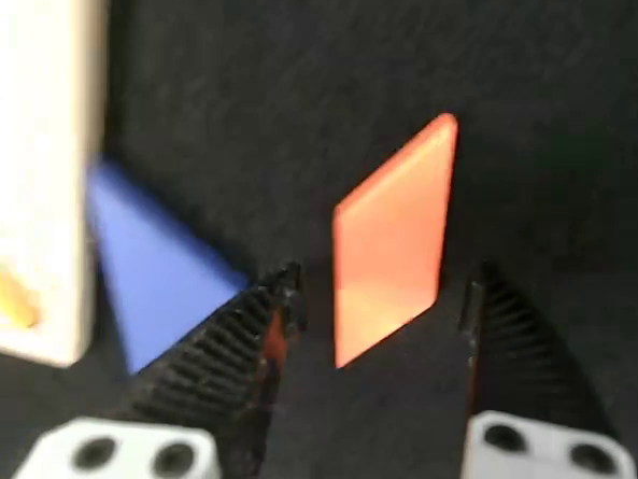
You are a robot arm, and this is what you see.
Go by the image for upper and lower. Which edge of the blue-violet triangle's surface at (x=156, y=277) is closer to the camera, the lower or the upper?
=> upper
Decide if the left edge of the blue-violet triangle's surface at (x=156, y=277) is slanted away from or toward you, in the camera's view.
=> away
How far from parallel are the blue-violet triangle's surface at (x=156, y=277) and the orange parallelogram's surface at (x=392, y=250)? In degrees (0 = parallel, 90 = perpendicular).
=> 4 degrees
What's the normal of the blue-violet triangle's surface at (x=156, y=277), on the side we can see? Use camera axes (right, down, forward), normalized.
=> x=-0.13, y=0.50, z=-0.86
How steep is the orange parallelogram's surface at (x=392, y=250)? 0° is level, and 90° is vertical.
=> 1 degree
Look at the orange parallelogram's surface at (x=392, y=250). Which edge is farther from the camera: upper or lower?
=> lower
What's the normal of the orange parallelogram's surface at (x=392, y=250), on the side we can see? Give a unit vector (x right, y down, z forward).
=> x=-0.07, y=0.52, z=-0.85
